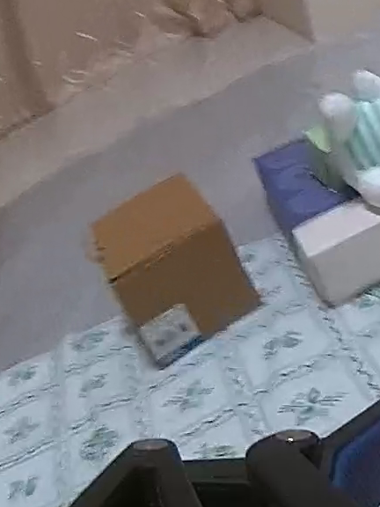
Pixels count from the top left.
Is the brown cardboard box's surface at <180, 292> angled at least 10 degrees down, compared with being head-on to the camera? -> Yes
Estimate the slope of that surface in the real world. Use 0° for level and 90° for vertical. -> 85 degrees
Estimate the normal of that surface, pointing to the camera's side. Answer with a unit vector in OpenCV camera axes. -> [0.20, 0.29, -0.94]
